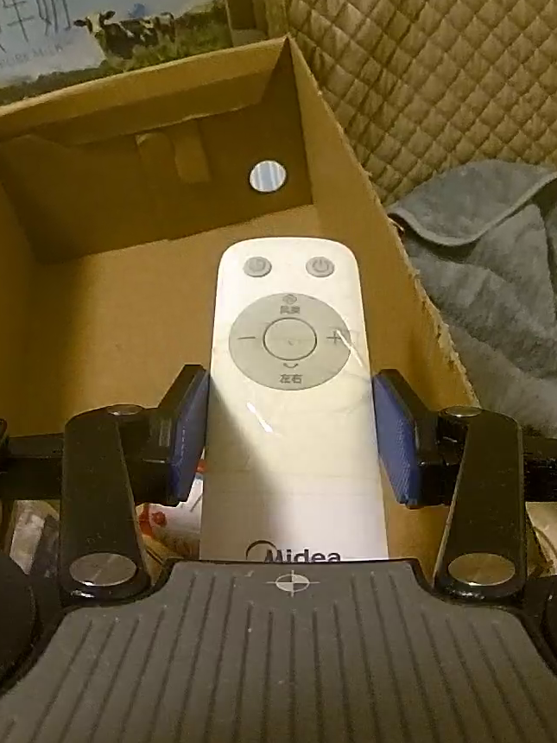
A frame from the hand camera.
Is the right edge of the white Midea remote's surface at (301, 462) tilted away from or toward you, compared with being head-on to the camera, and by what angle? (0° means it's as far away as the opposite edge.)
1° toward.
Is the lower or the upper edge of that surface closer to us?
Lower.
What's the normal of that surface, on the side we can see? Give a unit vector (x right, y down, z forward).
(-0.05, -0.46, -0.89)
